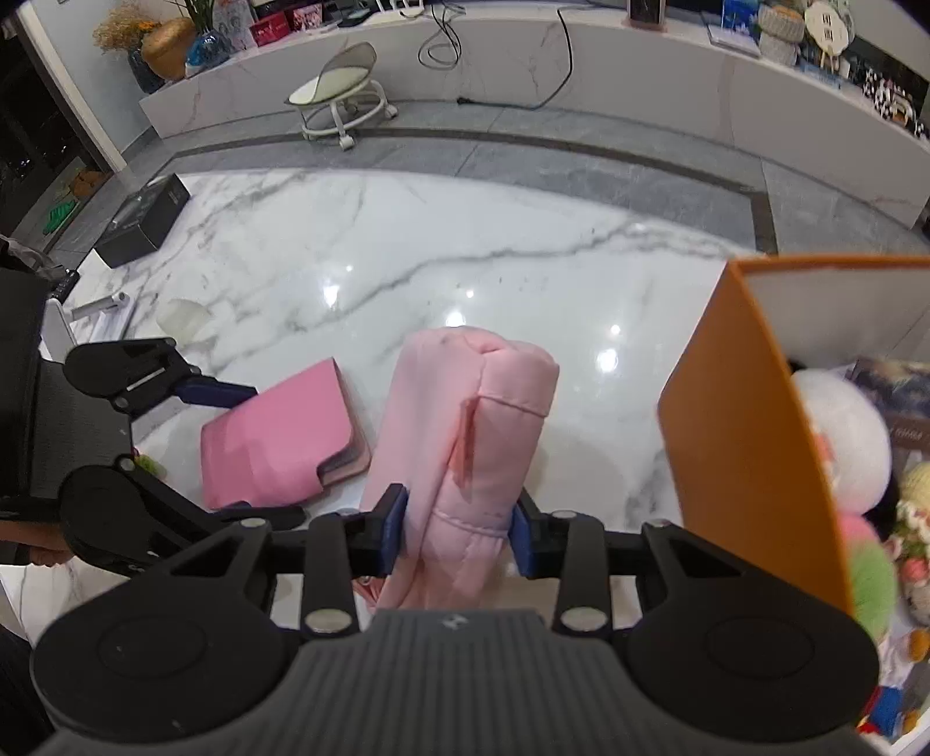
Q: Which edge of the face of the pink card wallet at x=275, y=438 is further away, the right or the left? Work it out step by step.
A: Normal (right, down, forward): (-0.19, -0.49, -0.85)
Result: Left
